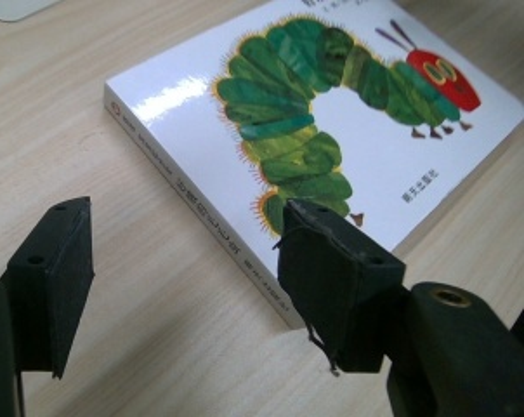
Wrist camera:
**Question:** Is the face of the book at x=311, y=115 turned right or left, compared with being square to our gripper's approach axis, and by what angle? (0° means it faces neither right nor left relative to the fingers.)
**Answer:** 9° right

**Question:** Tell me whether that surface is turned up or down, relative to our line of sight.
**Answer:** up

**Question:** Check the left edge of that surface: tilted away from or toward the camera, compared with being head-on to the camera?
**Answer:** toward the camera

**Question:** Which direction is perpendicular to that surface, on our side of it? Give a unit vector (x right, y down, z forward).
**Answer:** x=0.36, y=-0.41, z=-0.84

